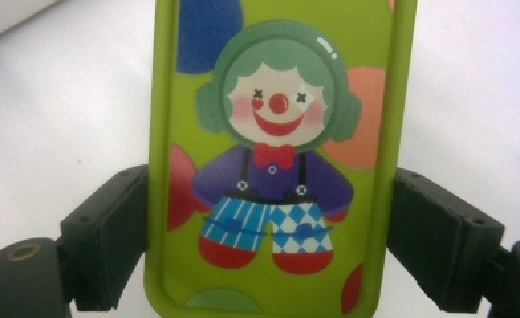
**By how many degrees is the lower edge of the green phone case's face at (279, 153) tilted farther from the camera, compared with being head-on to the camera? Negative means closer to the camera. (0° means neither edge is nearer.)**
4

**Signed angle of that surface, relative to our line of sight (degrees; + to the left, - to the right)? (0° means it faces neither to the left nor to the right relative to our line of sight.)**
-5

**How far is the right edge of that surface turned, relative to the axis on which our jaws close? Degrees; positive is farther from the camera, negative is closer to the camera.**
-3

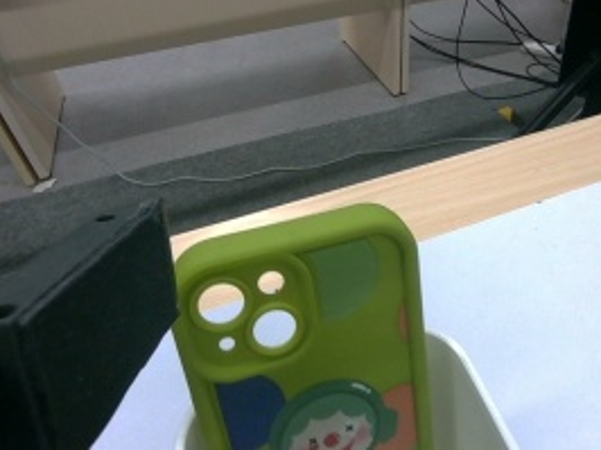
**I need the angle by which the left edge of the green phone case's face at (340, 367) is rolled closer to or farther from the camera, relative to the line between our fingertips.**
Closer by 19 degrees.

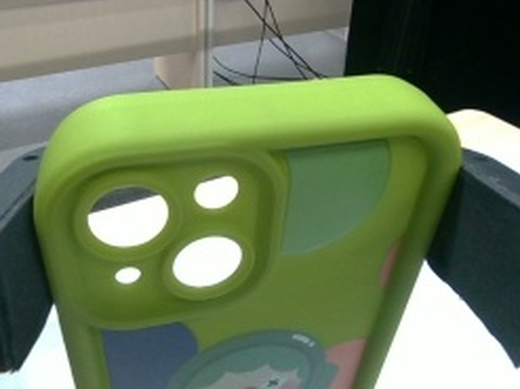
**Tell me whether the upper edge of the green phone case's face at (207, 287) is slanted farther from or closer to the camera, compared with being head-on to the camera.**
Closer.

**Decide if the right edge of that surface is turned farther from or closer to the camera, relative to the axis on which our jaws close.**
Farther.

